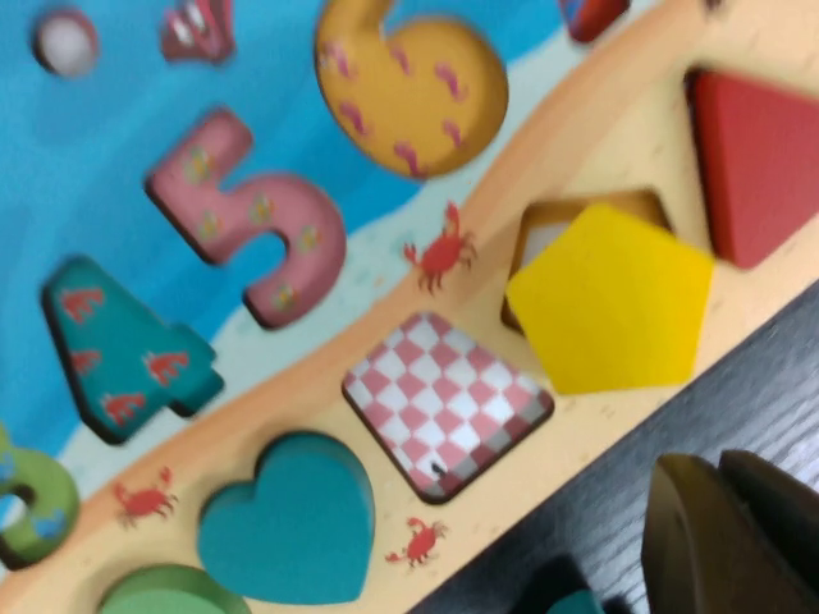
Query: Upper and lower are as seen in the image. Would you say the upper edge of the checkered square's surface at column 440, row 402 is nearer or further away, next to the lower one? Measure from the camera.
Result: Nearer
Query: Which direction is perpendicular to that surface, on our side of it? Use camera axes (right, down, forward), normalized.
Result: (0.02, 0.22, -0.98)
